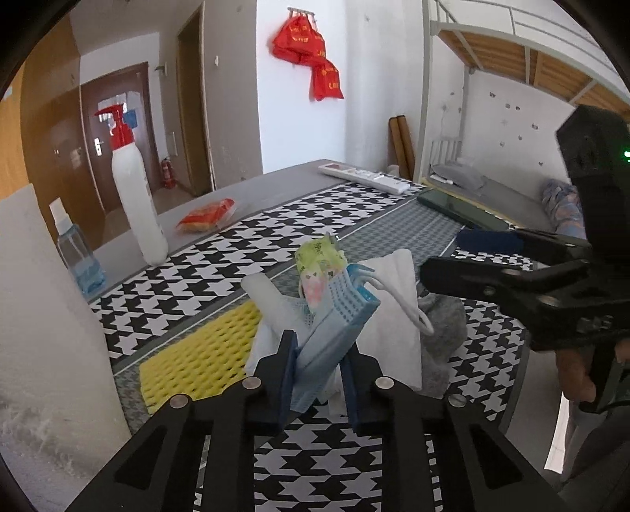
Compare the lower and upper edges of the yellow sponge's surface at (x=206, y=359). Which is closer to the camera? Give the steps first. Normal (right, down, forward): (0.02, -0.80, -0.60)
Result: The lower edge
